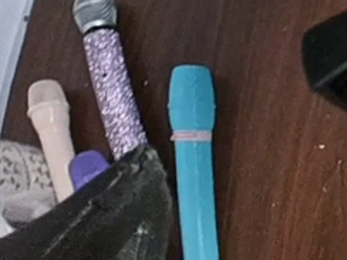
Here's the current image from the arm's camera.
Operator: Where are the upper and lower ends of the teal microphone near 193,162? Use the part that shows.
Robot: 190,65 and 202,259
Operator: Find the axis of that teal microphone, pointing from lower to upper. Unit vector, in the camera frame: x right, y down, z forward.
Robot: x=-0.01, y=-1.00, z=0.03
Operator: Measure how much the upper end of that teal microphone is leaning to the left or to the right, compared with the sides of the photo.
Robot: 4° left
